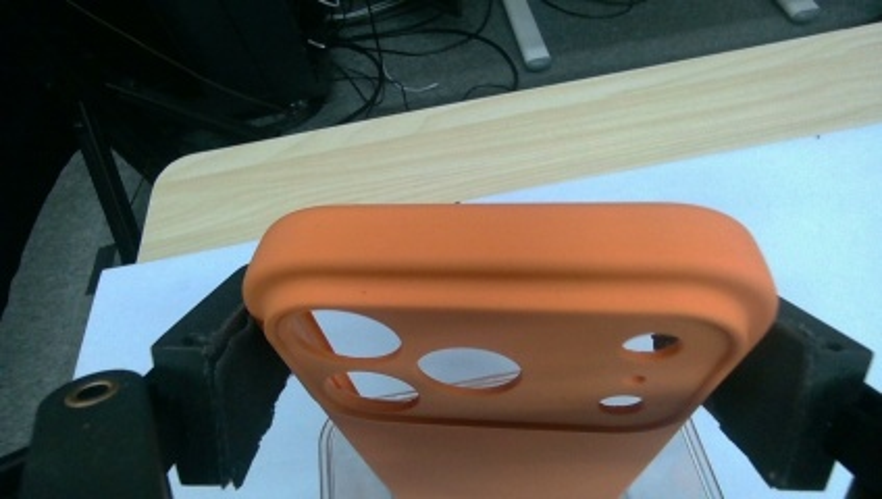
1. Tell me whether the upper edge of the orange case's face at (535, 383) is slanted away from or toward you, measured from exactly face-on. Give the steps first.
Normal (right, down, forward): [-0.07, 0.72, -0.69]
Result: toward
